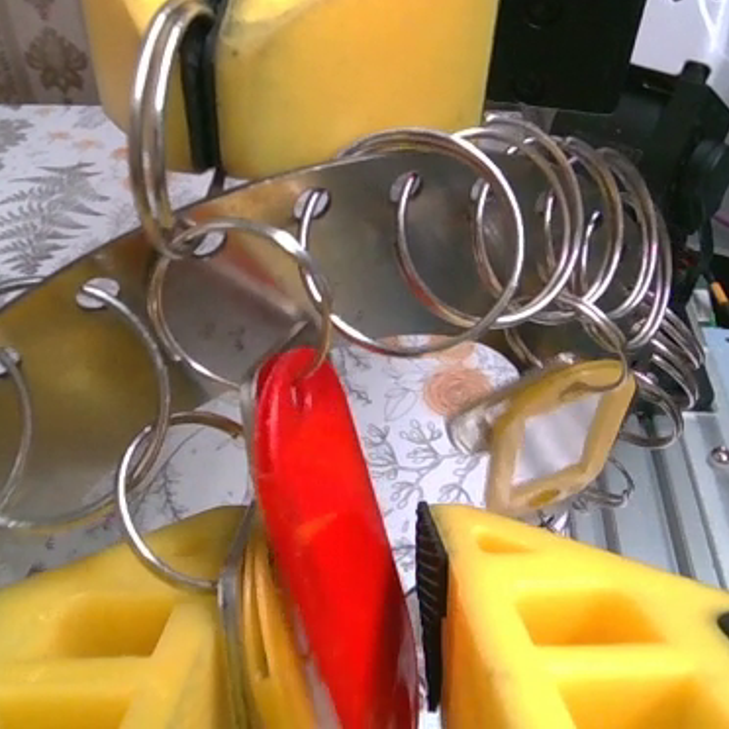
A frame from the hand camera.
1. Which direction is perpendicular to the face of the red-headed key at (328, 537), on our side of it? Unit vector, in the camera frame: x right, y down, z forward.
[0.82, -0.19, -0.54]
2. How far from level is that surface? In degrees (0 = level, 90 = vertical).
61 degrees
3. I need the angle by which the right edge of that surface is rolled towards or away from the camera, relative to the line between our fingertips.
away from the camera by 54 degrees
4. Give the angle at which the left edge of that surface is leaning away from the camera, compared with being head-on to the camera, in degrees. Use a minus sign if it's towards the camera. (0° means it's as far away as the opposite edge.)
-53
